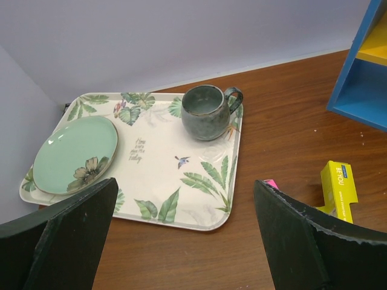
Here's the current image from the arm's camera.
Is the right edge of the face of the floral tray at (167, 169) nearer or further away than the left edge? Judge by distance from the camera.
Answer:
Nearer
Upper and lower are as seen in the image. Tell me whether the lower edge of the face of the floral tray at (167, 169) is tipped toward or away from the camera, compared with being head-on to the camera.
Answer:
Toward
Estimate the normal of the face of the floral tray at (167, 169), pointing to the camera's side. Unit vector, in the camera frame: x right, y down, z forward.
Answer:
[-0.17, -0.56, -0.81]
